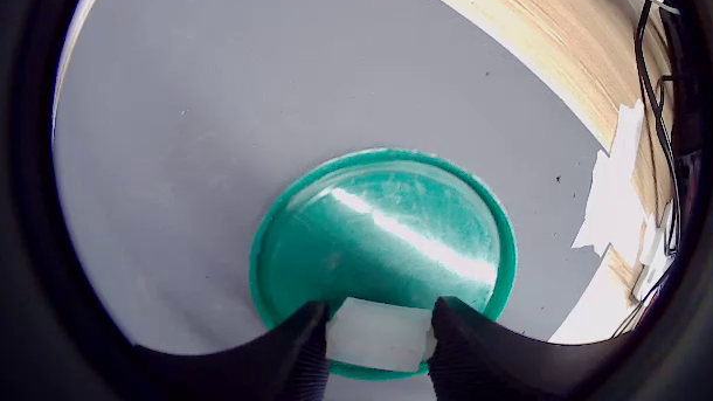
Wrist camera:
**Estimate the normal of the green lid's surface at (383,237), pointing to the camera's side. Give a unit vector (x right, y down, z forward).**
x=0.02, y=0.06, z=-1.00

